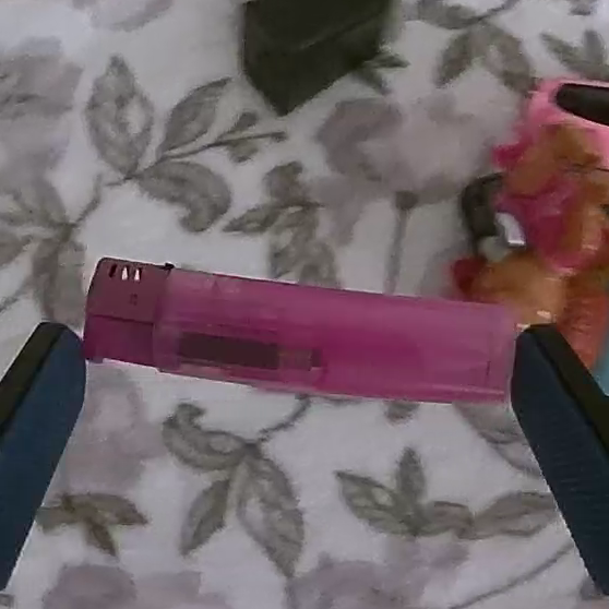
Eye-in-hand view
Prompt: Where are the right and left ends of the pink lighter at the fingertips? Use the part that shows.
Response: <514, 360> and <85, 304>

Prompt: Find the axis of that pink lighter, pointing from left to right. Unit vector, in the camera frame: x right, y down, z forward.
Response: (0.99, 0.13, 0.07)

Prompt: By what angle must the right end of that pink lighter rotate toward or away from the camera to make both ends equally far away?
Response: turn it toward the camera by 4°

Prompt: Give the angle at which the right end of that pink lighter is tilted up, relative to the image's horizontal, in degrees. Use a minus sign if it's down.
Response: -7

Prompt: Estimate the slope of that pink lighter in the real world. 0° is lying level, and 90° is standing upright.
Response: 3°

